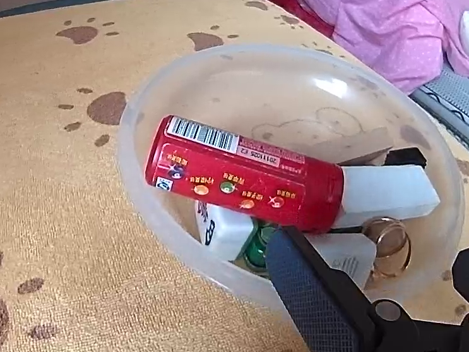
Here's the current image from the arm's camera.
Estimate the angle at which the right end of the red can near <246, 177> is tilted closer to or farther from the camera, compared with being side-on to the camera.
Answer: 9 degrees farther from the camera
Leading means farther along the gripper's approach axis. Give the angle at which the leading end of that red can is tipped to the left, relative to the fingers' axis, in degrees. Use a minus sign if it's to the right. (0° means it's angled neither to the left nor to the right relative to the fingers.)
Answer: 70
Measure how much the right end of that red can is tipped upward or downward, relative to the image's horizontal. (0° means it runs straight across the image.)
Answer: 18 degrees downward
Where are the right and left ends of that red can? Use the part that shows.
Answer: <340, 206> and <152, 146>
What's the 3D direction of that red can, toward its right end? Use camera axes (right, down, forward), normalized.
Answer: x=0.94, y=0.31, z=0.11
